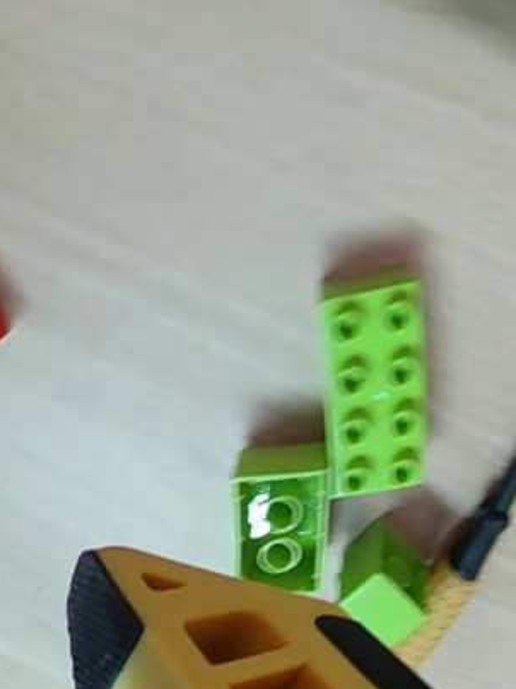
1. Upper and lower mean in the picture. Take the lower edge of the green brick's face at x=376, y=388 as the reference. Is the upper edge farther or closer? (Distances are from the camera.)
closer
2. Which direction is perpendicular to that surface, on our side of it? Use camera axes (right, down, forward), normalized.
x=-0.07, y=0.32, z=-0.94
